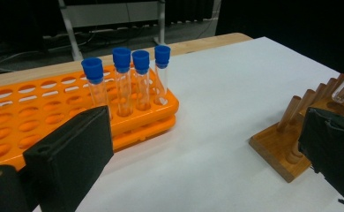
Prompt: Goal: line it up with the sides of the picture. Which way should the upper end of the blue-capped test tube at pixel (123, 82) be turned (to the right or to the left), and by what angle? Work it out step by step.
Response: Ends: upper (121, 47); lower (125, 116)
Result: turn it right by 4°

